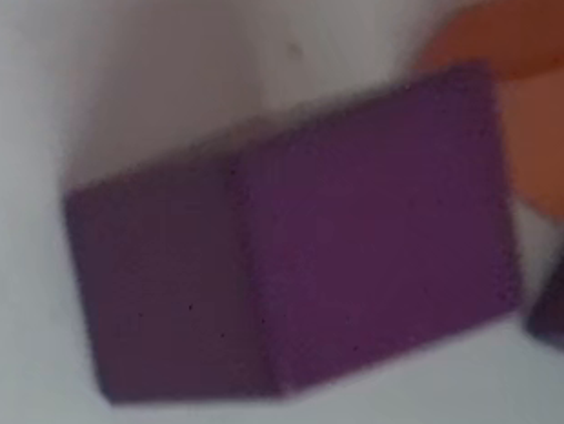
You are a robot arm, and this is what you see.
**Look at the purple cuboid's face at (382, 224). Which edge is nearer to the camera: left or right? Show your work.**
Normal (right, down, forward): [0.65, -0.07, -0.76]
Result: left

